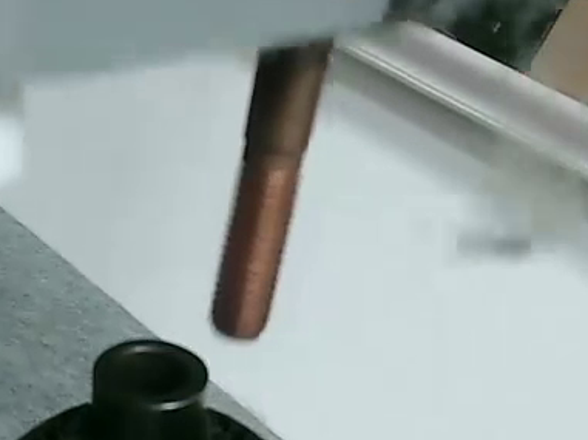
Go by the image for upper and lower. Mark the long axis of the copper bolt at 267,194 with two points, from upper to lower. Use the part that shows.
300,38 and 236,337

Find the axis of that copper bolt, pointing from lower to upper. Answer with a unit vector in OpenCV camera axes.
x=0.21, y=-0.97, z=-0.15

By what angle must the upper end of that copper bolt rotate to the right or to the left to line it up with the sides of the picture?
turn it 12 deg to the left

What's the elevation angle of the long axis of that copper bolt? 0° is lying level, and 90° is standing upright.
71 deg

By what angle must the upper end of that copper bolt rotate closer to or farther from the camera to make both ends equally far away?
turn it 7 deg farther from the camera

